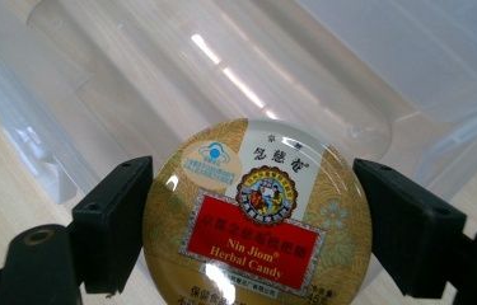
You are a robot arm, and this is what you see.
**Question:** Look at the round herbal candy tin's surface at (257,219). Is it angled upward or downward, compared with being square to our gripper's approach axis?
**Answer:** up

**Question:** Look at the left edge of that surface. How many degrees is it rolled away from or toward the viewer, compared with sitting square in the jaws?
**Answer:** away by 4 degrees

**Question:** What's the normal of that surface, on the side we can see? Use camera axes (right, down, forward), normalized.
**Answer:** [-0.01, -0.07, -1.00]

